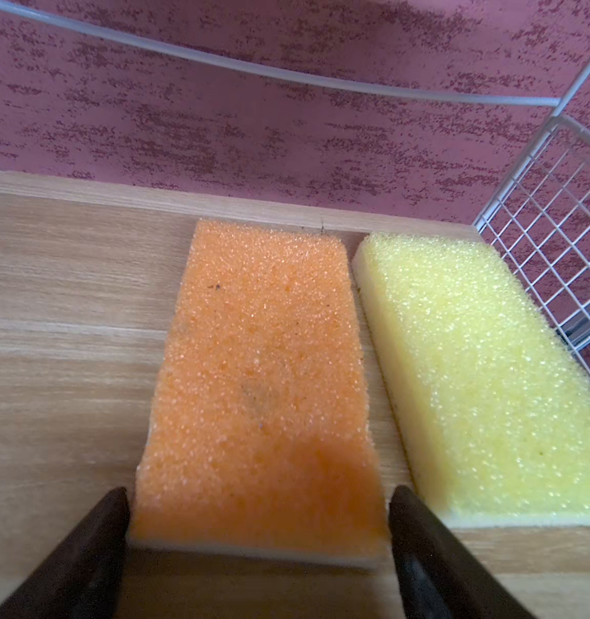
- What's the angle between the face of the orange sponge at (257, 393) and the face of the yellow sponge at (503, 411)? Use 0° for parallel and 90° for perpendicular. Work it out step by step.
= Normal (right, down, forward): [0.20, -0.65, -0.73]
Other normal: [0.14, -0.61, -0.78]
Result: 4 deg.
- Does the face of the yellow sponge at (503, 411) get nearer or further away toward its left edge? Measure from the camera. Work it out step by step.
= Normal (right, down, forward): [0.14, -0.61, -0.78]
Result: Nearer.
